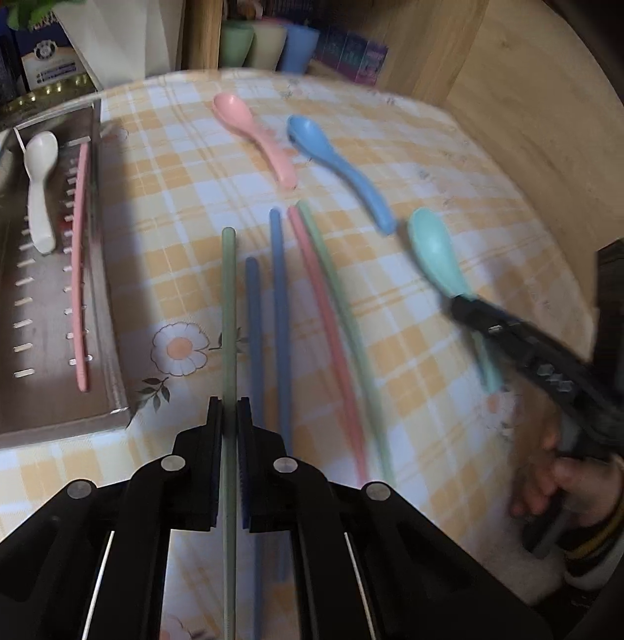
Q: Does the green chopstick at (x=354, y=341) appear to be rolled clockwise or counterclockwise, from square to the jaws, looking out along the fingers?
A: counterclockwise
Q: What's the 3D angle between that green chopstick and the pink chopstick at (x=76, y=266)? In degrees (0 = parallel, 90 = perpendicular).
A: 4°
